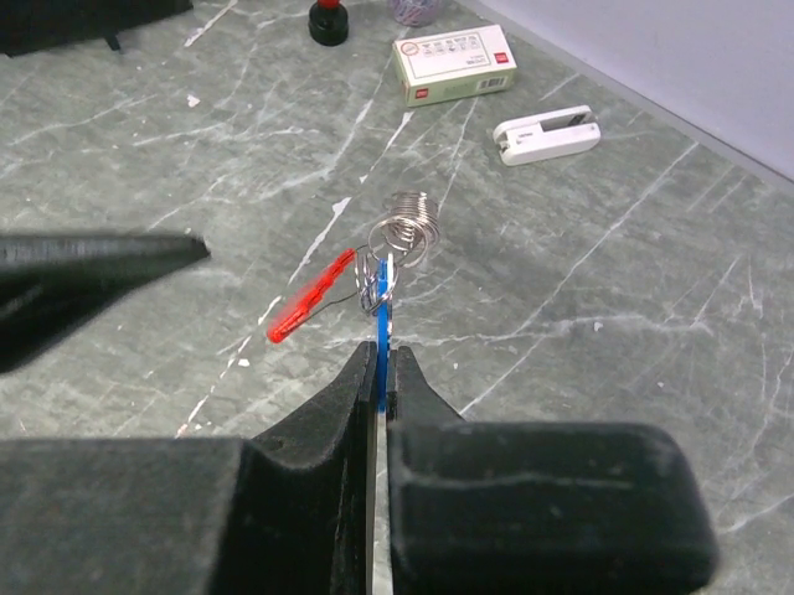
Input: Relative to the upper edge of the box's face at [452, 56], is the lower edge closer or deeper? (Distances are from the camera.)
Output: Closer.
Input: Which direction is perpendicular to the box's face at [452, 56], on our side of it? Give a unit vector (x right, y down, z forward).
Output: (0.06, -0.26, -0.96)
